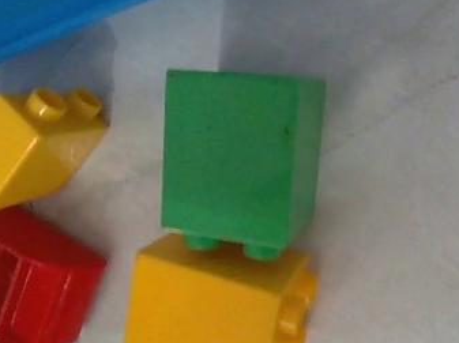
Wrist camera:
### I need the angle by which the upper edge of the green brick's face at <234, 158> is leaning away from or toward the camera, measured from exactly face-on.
Toward the camera by 7°.

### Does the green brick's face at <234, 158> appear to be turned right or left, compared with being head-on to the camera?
Left.

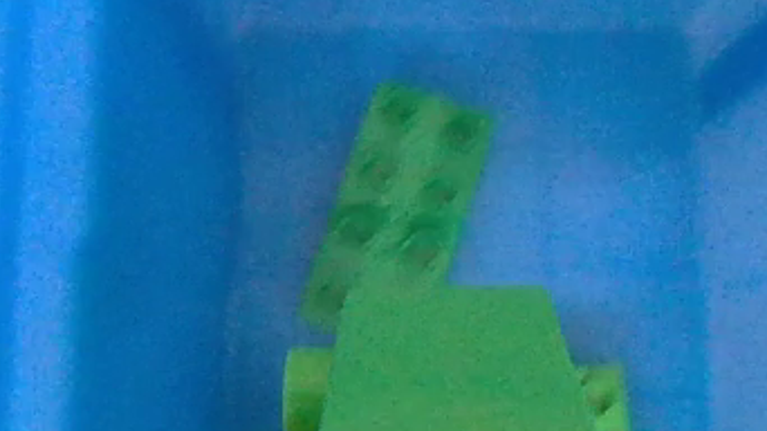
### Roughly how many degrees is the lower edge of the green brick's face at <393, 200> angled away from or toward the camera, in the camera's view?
Toward the camera by 9°.

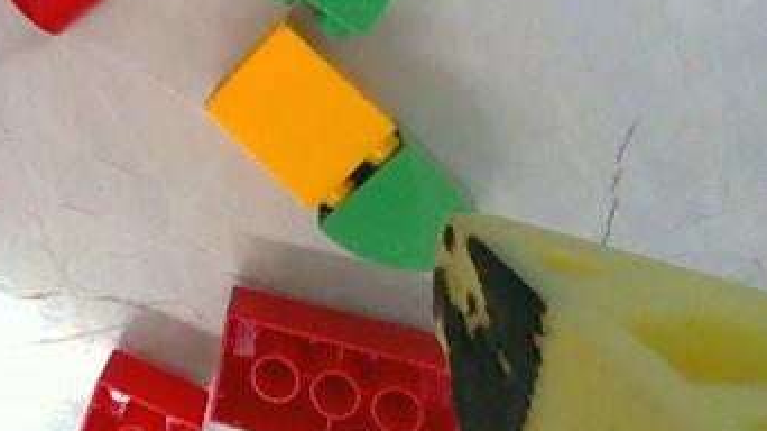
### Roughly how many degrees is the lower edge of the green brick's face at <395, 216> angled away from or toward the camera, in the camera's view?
Away from the camera by 17°.

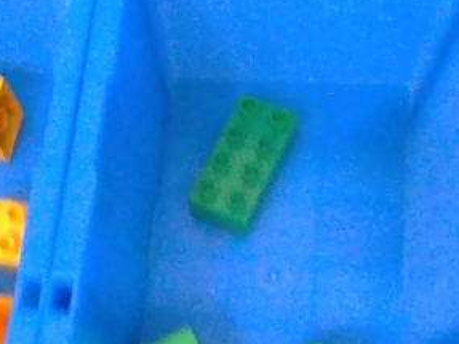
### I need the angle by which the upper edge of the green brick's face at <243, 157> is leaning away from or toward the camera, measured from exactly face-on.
Away from the camera by 25°.

